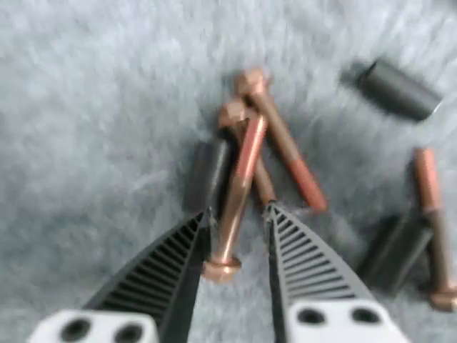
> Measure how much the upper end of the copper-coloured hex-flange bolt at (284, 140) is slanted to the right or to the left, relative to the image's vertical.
28° left
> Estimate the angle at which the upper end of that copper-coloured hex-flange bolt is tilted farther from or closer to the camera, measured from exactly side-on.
1° closer
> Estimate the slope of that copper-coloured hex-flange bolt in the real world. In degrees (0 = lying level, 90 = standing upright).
5°
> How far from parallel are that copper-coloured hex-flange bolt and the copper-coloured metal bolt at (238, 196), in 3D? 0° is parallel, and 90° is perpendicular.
42°
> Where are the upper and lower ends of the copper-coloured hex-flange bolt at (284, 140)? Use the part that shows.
(247, 69) and (321, 211)
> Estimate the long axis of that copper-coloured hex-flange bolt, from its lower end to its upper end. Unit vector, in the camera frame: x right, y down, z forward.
[-0.47, -0.88, -0.01]
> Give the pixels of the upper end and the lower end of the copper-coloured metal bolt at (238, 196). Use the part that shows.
(258, 114) and (217, 281)
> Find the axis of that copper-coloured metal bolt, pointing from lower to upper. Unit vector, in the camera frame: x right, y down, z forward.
[0.24, -0.97, 0.02]
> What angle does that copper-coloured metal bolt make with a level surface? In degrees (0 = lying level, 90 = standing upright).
4°
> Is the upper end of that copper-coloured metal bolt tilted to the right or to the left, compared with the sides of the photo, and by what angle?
14° right
